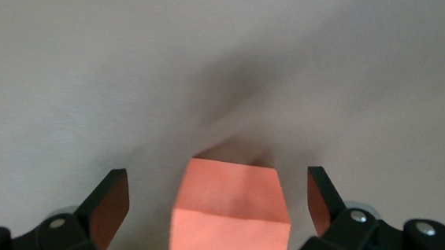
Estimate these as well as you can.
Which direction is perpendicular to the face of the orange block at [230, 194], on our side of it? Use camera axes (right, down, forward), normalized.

(0.11, -0.92, -0.38)

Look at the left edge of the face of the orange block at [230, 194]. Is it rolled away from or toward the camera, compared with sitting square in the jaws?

Toward the camera

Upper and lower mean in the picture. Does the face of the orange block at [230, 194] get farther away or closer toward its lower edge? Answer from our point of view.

Closer

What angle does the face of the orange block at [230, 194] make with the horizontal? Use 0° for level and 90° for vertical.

87 degrees

